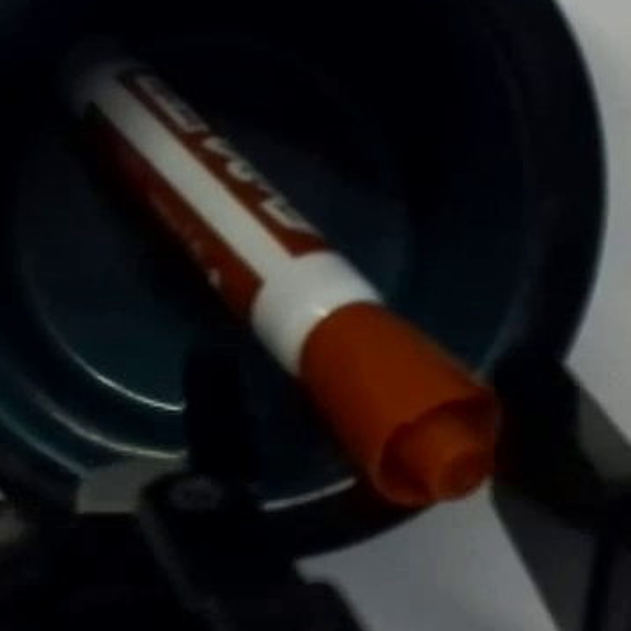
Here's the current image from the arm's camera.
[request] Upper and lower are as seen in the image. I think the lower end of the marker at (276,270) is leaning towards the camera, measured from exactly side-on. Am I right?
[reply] yep
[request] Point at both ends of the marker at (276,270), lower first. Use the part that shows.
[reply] (477,488) and (81,58)
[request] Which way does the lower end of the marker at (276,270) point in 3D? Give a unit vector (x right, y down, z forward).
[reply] x=0.50, y=0.56, z=-0.66
